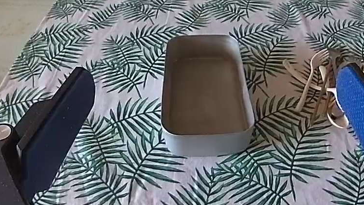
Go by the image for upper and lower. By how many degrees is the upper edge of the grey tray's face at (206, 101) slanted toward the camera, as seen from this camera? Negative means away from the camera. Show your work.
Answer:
Normal (right, down, forward): [-0.06, -0.63, -0.77]
Result: -39
